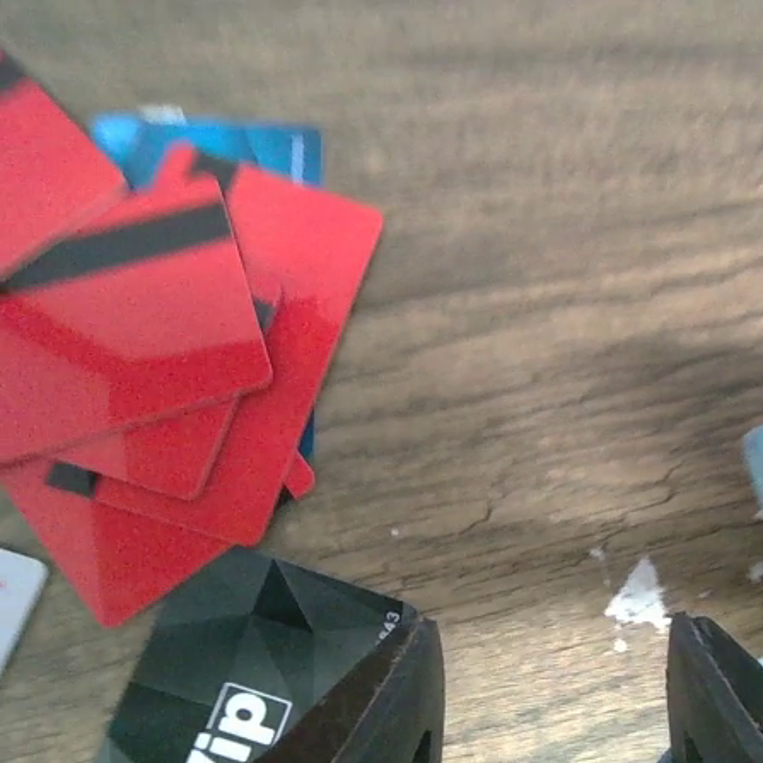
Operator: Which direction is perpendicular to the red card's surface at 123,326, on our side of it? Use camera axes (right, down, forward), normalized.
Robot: x=-0.12, y=-0.24, z=-0.96
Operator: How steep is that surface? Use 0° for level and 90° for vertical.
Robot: 2 degrees.
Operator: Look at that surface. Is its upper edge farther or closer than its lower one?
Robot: Farther.
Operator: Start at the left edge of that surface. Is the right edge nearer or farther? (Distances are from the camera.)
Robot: Nearer.
